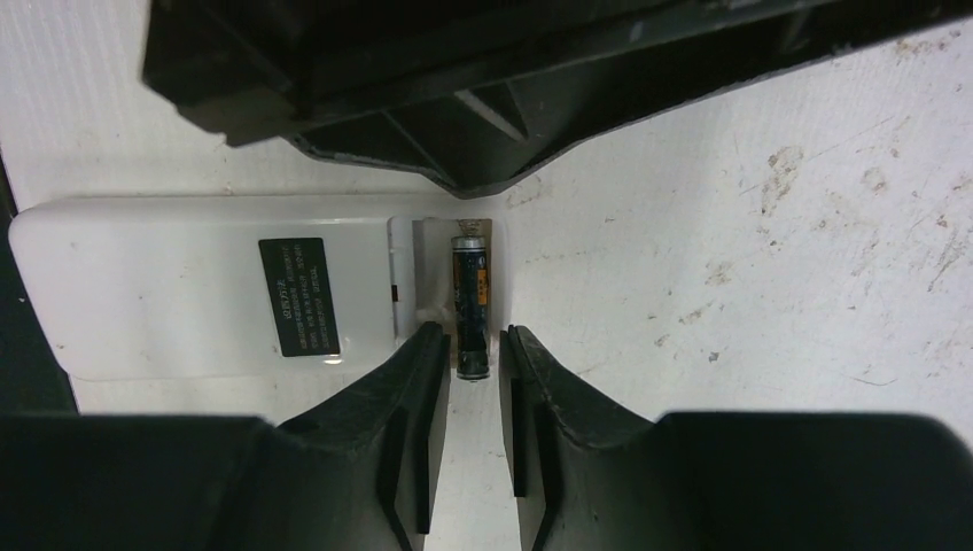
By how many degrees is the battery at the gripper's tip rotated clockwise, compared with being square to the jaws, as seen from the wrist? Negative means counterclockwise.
-2
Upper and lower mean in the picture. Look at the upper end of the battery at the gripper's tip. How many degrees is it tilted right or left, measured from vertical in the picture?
Left by 2°
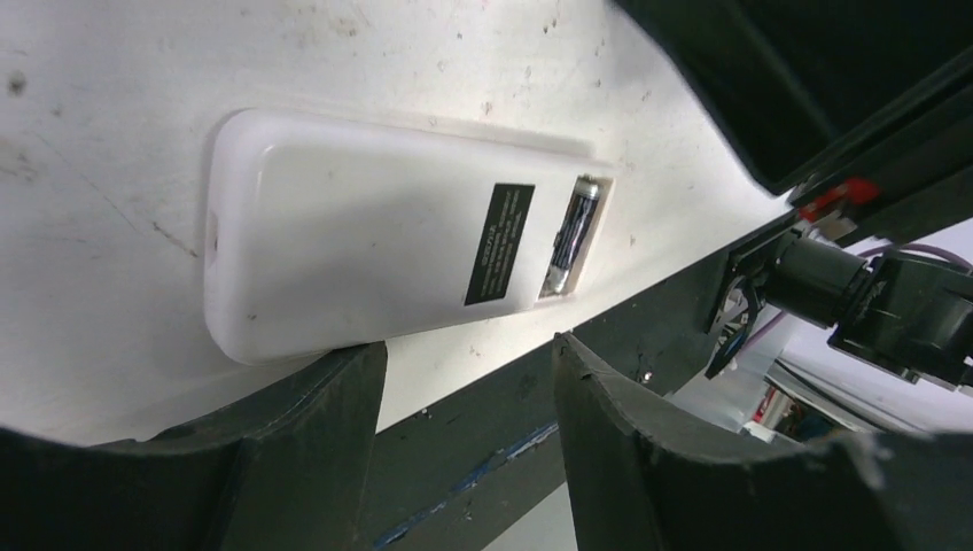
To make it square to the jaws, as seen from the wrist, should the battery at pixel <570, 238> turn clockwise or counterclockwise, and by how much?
Turn it counterclockwise by 17°
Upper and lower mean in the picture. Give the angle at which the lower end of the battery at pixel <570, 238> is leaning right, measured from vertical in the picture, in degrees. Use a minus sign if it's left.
-20
